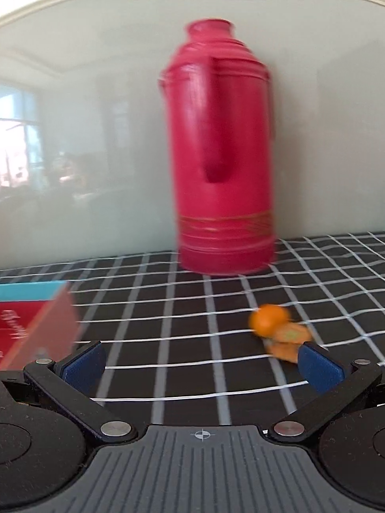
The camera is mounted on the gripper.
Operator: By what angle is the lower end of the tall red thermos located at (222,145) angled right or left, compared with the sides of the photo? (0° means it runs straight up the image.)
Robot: right by 5 degrees
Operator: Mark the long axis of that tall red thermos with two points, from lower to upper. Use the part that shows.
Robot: (230,275) and (210,18)
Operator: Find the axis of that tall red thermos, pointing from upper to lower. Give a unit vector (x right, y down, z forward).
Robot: (0.10, 0.91, 0.40)
